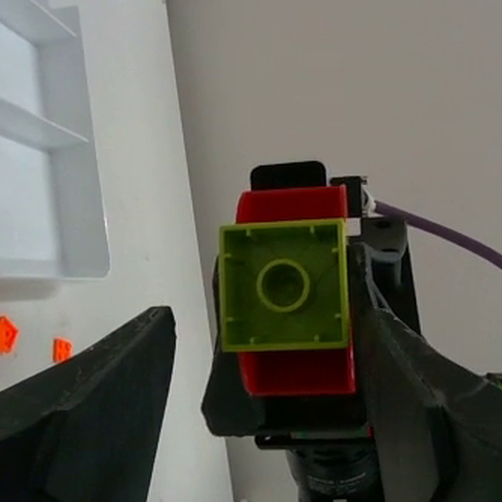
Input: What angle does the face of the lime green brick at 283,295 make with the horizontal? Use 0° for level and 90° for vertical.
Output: 90 deg
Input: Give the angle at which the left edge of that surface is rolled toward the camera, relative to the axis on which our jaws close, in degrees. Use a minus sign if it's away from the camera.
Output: -8
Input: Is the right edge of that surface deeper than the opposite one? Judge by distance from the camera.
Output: no
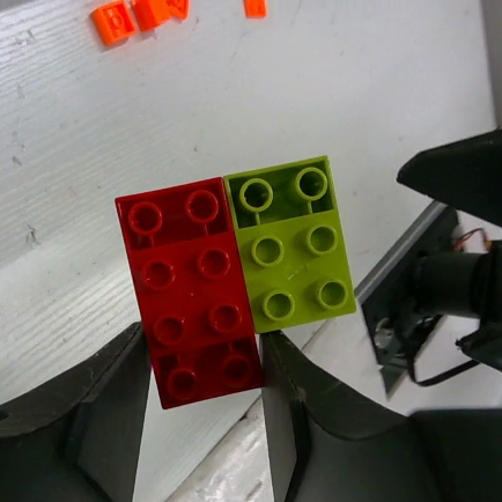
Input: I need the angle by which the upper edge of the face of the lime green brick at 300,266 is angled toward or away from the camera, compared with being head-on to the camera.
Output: 4 deg toward
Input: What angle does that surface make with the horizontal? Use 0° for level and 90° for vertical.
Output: 38 deg
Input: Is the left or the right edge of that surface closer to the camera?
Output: left
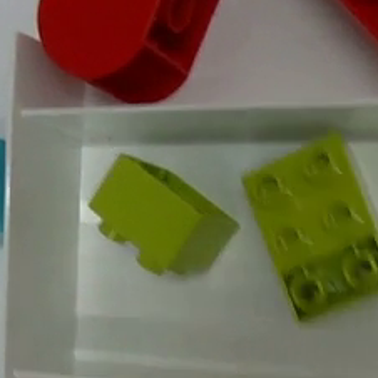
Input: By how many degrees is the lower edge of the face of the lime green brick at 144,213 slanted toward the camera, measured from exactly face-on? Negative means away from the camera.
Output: 5
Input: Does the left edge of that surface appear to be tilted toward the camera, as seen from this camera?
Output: no
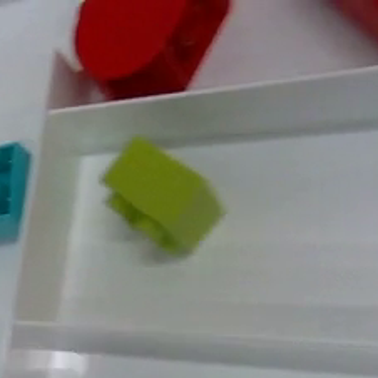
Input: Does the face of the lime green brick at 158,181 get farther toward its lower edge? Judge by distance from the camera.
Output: no
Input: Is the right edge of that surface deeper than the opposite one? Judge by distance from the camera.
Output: no
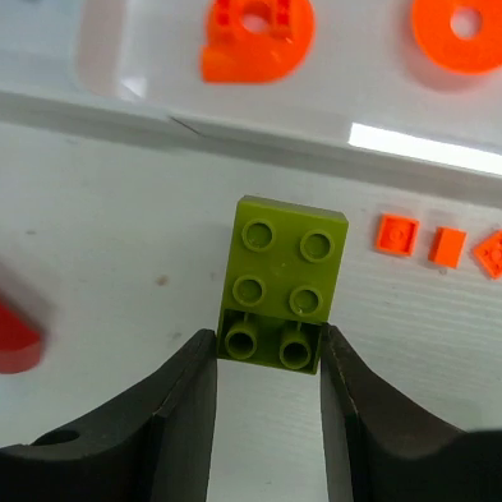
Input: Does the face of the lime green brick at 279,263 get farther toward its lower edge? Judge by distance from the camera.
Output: yes
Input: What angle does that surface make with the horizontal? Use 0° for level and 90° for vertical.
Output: 8 deg
